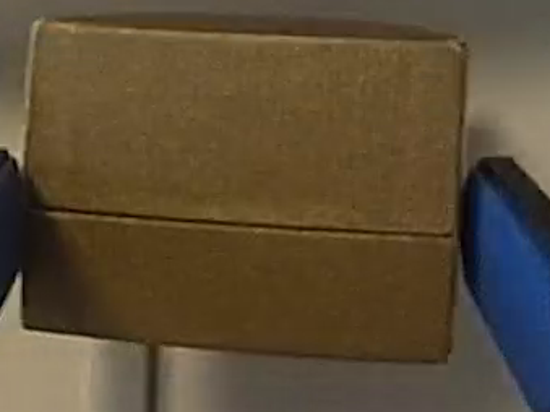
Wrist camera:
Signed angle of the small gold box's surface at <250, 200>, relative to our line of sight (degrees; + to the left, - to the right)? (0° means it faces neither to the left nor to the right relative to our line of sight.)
11
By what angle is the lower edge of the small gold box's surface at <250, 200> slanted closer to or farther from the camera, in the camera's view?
5 degrees farther from the camera
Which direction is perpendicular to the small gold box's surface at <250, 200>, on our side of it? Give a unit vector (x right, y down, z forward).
[-0.17, 0.10, -0.98]
